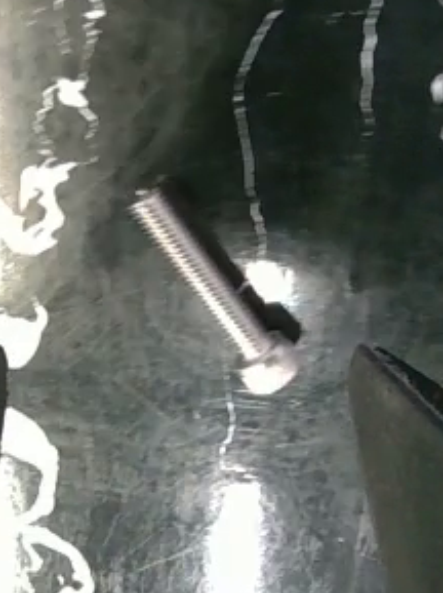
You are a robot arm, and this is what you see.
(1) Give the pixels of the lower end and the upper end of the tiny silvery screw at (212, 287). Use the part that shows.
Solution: (287, 383) and (138, 193)
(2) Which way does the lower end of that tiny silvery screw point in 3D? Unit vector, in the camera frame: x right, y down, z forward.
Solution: [0.60, 0.77, 0.20]
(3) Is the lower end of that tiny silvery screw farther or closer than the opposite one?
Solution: Farther
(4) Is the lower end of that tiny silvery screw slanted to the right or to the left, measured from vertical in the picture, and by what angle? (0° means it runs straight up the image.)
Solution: Right by 38°
